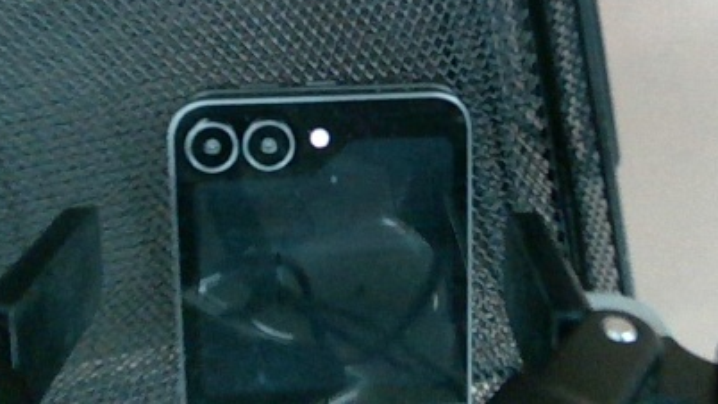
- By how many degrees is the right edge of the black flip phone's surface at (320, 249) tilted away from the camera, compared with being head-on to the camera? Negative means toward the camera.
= 2
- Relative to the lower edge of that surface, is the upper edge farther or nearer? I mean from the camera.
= Nearer
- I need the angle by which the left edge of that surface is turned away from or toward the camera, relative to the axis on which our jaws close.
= Toward by 4°
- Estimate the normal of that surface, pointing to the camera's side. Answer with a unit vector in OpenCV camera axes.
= (0.08, 0.36, -0.93)
